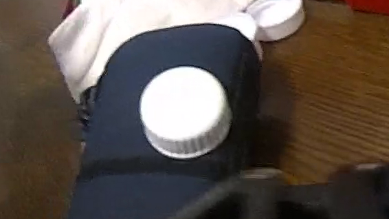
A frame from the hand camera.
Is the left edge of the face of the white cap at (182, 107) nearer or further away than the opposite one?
further away
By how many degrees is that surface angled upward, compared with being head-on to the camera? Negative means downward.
36
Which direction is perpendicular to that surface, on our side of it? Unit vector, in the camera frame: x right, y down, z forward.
[-0.26, -0.56, -0.78]
